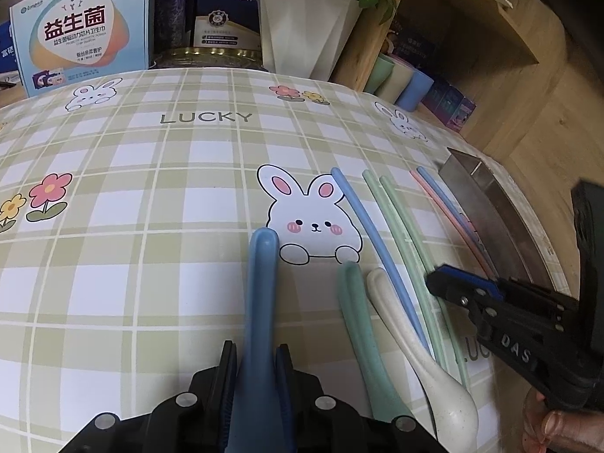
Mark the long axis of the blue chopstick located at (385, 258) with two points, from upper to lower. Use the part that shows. (333, 168) and (426, 354)
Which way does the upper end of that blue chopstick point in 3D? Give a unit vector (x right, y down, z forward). (-0.36, -0.79, 0.50)
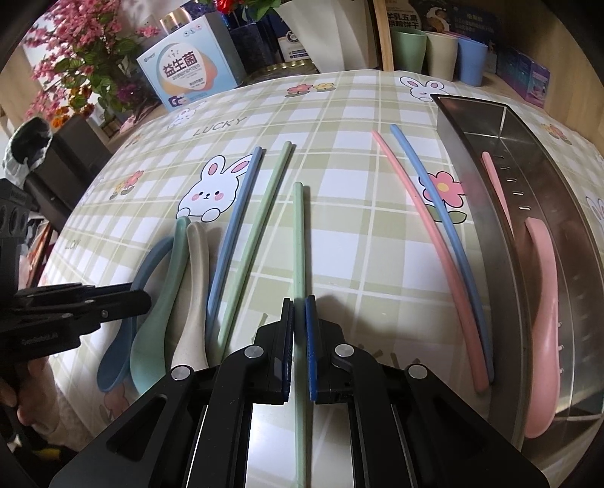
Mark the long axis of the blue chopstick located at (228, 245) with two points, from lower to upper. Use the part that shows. (205, 345) and (260, 147)
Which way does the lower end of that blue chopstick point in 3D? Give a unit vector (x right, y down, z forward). (-0.10, 0.86, -0.50)
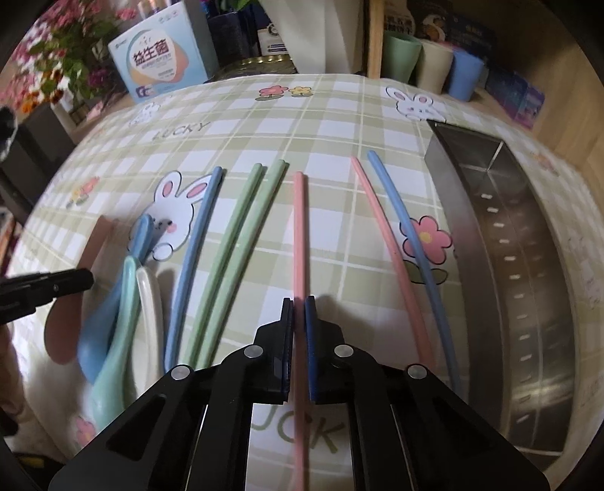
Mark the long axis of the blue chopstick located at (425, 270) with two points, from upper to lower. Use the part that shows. (370, 150) and (456, 396)
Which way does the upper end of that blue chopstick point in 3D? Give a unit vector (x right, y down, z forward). (-0.16, -0.86, 0.48)
